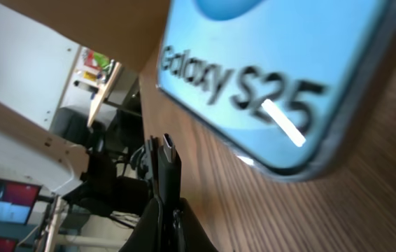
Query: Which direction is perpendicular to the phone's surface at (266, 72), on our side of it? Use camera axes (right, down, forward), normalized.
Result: [-0.84, -0.07, -0.54]
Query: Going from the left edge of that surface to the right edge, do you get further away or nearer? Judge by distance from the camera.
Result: nearer
